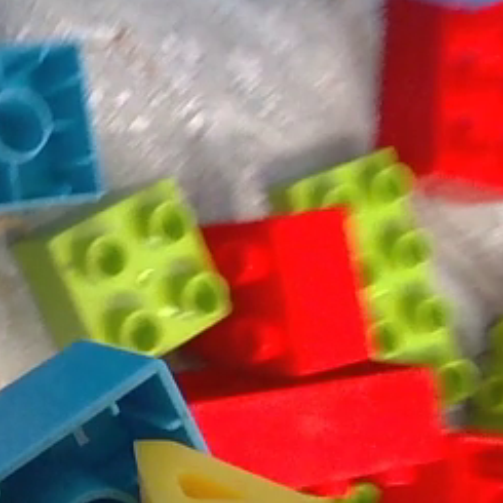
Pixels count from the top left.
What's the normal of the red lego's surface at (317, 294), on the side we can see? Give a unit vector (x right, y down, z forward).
(0.62, -0.05, -0.78)
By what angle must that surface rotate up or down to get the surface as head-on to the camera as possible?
turn it 1 deg down
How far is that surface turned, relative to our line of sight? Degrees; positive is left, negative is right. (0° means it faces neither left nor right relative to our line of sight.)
-42
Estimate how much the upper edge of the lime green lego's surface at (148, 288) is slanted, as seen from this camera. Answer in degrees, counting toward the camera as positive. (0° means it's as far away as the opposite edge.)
-1
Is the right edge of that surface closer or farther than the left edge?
farther
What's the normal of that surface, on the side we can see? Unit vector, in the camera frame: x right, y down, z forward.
(0.60, -0.06, -0.80)
